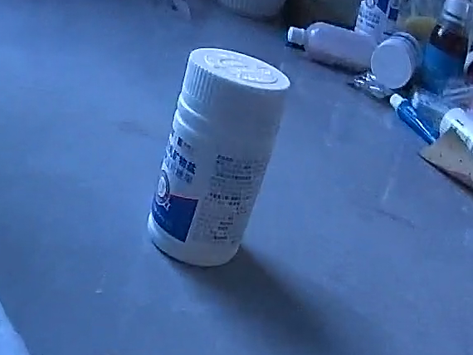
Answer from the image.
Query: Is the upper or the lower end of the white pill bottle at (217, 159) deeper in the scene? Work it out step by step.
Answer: Ends: lower (184, 262); upper (245, 54)
Axis, upper to lower (right, down, forward): (-0.29, 0.85, 0.44)
Result: Lower.
